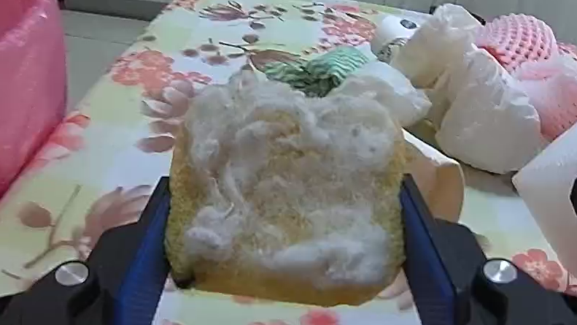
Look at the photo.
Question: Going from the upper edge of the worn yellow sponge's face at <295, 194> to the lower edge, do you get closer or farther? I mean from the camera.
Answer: closer

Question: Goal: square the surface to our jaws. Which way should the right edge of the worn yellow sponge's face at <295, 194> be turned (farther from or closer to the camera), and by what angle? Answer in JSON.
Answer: {"turn": "closer", "degrees": 2}

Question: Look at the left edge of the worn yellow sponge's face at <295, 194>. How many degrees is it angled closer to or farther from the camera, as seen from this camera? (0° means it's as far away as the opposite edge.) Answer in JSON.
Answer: {"direction": "closer", "degrees": 4}

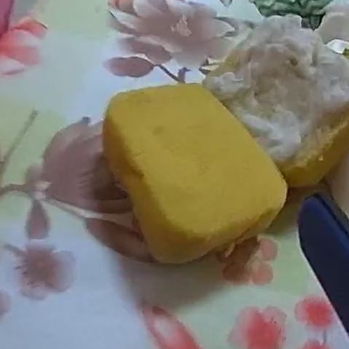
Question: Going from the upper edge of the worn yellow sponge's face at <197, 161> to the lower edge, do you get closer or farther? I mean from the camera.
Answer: closer

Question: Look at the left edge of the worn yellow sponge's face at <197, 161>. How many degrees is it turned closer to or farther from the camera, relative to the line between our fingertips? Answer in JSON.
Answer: {"direction": "closer", "degrees": 8}

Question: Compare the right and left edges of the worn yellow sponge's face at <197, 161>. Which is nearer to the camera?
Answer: left

